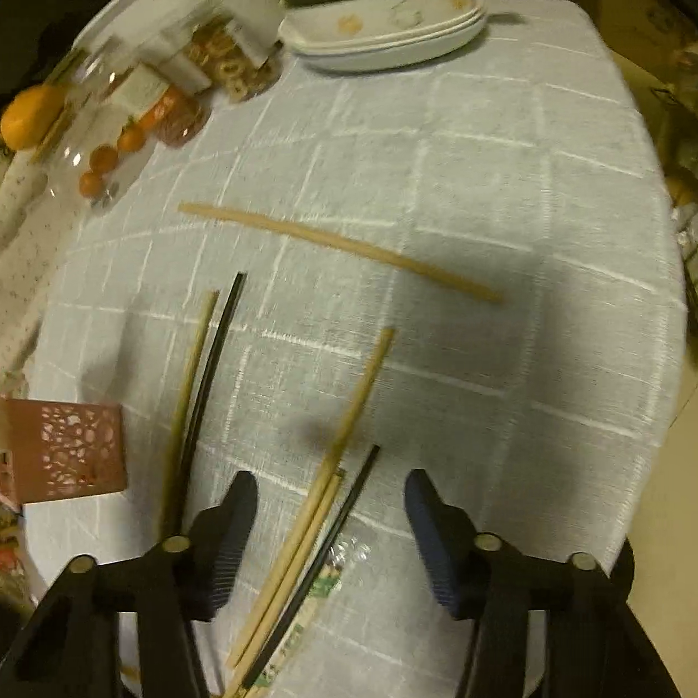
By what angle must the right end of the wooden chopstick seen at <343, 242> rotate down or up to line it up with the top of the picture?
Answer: Turn it 16 deg up.
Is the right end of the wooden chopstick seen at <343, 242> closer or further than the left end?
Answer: Closer.
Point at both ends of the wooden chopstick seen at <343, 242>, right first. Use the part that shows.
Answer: <501, 301> and <178, 207>
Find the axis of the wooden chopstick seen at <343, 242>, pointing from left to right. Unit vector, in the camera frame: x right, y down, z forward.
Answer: [0.84, 0.40, -0.38]
